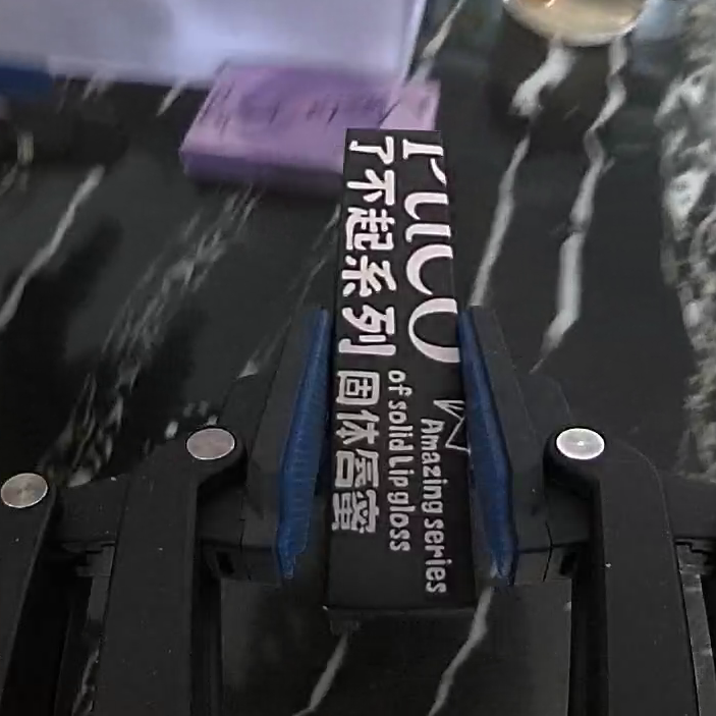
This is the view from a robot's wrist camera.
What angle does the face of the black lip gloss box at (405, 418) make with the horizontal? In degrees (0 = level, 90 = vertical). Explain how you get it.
Normal (right, down, forward): [-0.03, -0.40, -0.91]
Up: [-0.03, -0.40, -0.91]
Result: 0 deg
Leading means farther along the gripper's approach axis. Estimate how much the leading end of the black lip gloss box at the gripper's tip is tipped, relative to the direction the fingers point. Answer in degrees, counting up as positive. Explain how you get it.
Ends: upper (395, 127); lower (402, 611)
Axis, lower to upper (right, down, forward): [0.02, -0.92, 0.40]
Fingers: [0.05, -0.55, 0.84]
Result: 33
